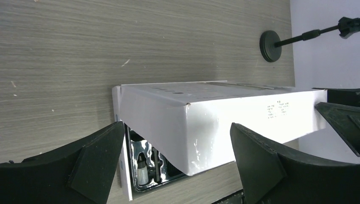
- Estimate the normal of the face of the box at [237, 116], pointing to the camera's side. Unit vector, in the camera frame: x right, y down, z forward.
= x=0.53, y=0.01, z=-0.85
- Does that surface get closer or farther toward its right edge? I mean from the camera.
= Farther.
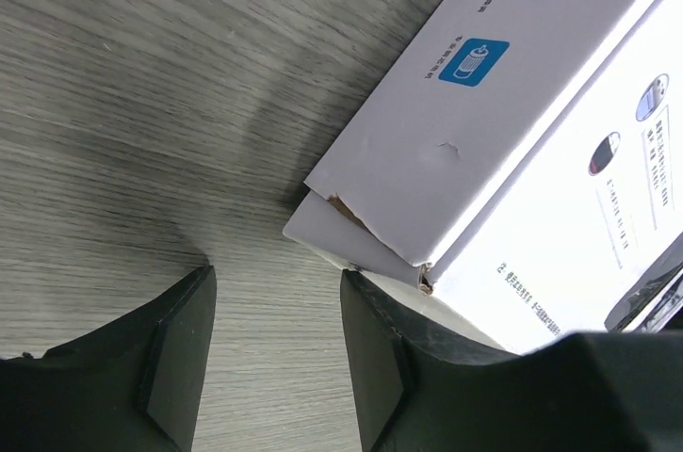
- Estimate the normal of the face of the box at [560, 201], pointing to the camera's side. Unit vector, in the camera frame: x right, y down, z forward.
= x=0.57, y=0.45, z=-0.69
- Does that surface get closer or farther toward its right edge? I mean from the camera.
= Farther.
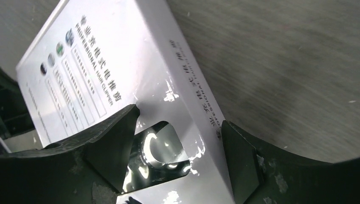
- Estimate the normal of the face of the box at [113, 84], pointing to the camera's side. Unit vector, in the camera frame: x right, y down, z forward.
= x=-0.47, y=0.11, z=-0.88
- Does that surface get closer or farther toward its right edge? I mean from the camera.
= Closer.
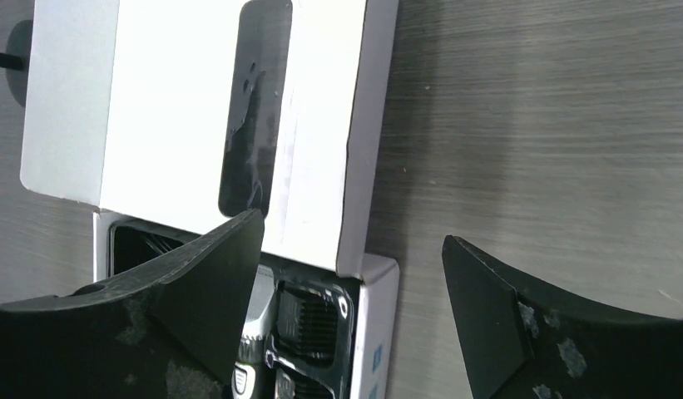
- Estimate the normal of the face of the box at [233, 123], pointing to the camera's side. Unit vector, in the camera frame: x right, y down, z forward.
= x=-0.45, y=0.02, z=-0.89
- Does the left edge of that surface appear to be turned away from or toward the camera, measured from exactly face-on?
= Away.
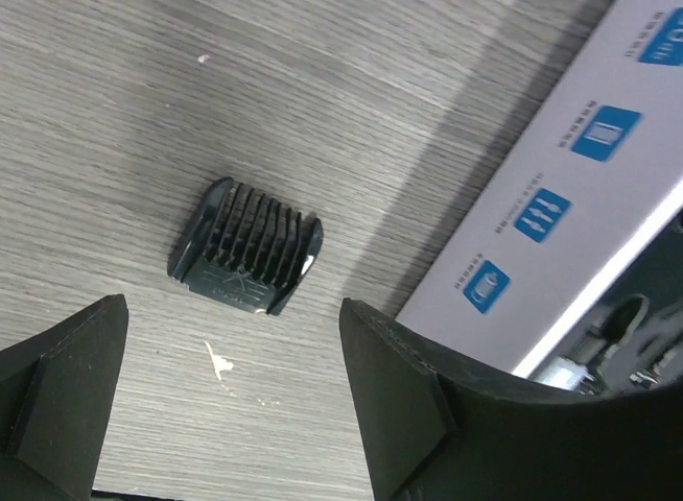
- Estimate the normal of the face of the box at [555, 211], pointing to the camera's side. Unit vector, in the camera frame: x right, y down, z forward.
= x=-0.83, y=-0.31, z=-0.45
